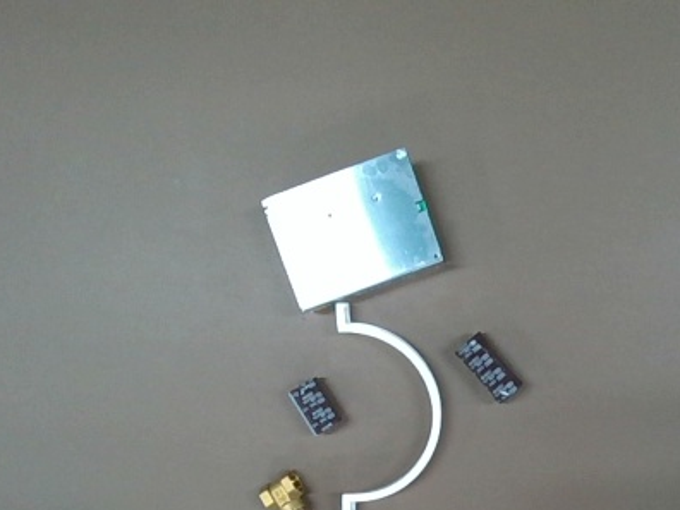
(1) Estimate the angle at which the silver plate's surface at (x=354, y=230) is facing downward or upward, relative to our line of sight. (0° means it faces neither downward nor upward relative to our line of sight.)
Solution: Upward by 7 deg.
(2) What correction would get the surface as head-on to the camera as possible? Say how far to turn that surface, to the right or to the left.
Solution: Turn it to the right by 9 deg.
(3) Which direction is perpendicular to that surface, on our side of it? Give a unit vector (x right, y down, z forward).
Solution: x=-0.17, y=-0.09, z=-0.98
